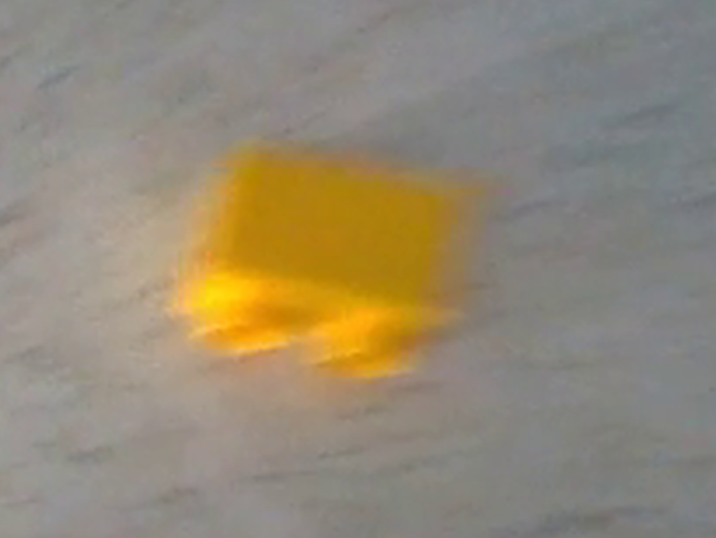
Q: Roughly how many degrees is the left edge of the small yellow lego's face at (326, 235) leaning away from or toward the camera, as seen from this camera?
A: toward by 10°
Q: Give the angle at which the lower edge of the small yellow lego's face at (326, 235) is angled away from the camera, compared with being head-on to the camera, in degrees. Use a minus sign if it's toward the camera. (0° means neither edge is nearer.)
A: -22
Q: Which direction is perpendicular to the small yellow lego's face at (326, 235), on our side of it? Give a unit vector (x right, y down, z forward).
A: (0.18, -0.35, -0.92)
